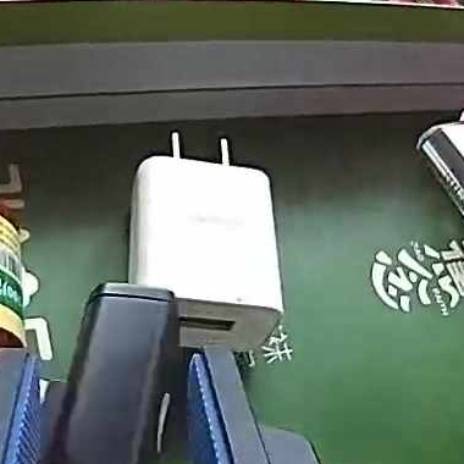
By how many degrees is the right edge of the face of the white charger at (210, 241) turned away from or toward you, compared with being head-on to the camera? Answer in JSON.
{"direction": "away", "degrees": 20}
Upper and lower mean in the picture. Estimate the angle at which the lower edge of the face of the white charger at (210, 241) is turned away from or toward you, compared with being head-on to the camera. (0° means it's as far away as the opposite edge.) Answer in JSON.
{"direction": "toward", "degrees": 36}
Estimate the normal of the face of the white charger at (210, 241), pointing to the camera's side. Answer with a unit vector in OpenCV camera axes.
x=0.30, y=-0.57, z=-0.76
